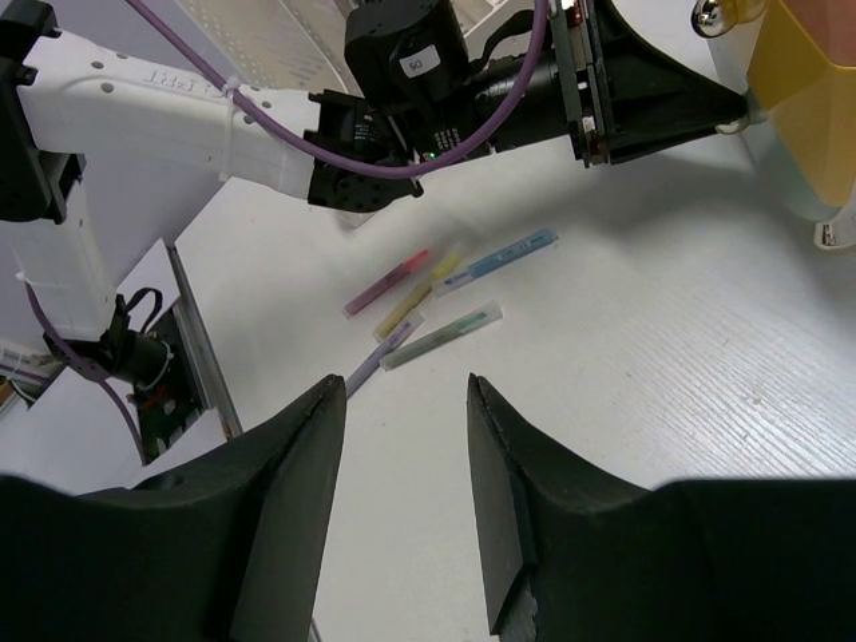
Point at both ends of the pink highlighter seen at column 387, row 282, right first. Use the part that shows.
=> column 430, row 251 and column 344, row 313
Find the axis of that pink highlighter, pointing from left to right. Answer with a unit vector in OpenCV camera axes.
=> (0.79, -0.54, -0.27)
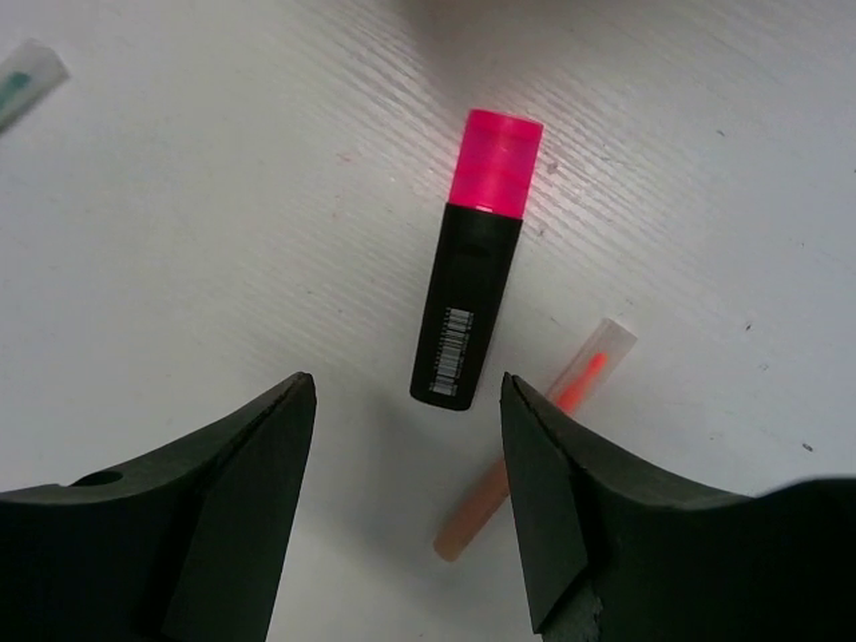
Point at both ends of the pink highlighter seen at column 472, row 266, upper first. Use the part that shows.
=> column 505, row 115 and column 442, row 407
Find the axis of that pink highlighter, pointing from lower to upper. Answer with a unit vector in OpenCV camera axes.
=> (0.19, -0.95, -0.25)
